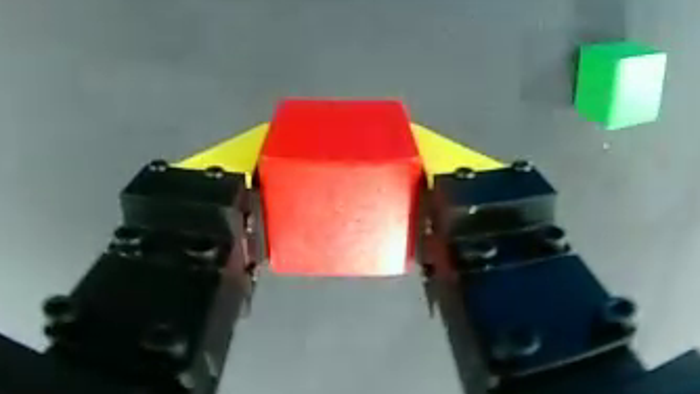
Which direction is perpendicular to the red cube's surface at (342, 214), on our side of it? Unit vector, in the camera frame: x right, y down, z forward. (0.02, 0.49, -0.87)
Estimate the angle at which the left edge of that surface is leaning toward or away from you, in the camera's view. 0 deg
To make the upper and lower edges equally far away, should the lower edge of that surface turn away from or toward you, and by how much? turn it 32 deg toward me
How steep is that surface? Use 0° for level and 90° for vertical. 3 deg
